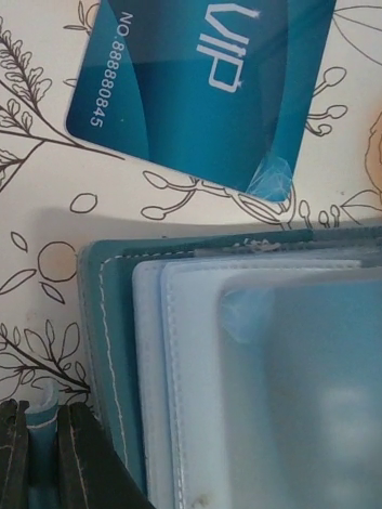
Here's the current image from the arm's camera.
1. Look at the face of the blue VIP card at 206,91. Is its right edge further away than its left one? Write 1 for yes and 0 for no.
1
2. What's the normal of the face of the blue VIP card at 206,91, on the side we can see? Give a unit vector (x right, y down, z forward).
(0.42, -0.05, -0.91)
